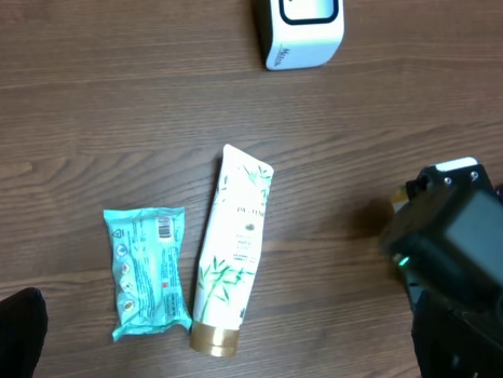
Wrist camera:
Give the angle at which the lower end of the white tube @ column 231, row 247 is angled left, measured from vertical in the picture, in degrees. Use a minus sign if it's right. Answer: 11
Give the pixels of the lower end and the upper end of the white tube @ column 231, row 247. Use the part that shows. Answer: column 210, row 354 and column 251, row 149
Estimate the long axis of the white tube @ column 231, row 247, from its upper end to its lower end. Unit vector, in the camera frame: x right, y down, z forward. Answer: x=-0.18, y=0.94, z=-0.29
